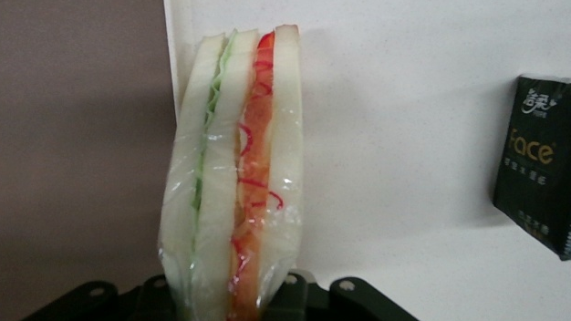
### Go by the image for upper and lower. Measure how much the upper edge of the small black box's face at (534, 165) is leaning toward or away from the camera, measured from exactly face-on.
away by 5 degrees

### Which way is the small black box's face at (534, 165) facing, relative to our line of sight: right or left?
left

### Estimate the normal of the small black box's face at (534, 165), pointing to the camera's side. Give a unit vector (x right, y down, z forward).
(-1.00, -0.08, 0.00)

